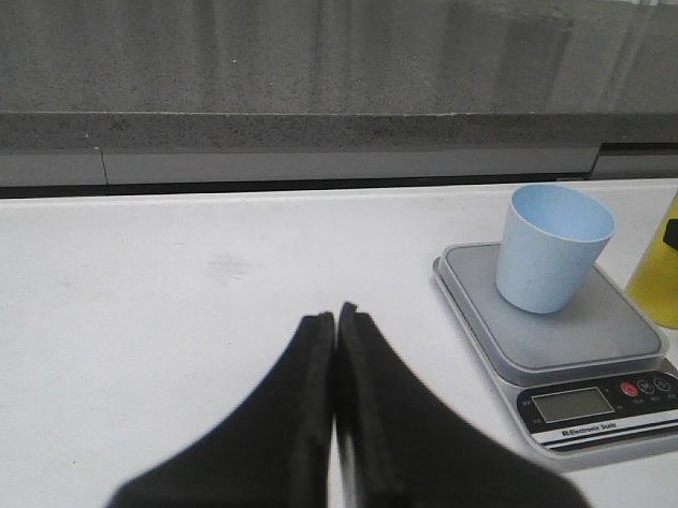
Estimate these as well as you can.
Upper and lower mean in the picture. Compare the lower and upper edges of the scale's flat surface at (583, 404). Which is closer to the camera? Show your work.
Normal (right, down, forward): x=0.10, y=-0.71, z=-0.70
Result: Lower.
